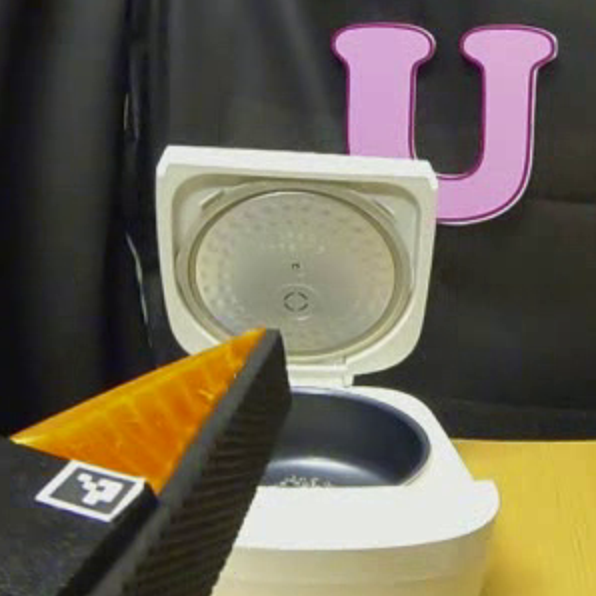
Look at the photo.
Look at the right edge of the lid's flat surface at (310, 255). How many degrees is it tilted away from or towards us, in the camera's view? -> 0°
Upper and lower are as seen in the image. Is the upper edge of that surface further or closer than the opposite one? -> closer
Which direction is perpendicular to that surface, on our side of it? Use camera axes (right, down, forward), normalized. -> x=-0.01, y=0.62, z=-0.78
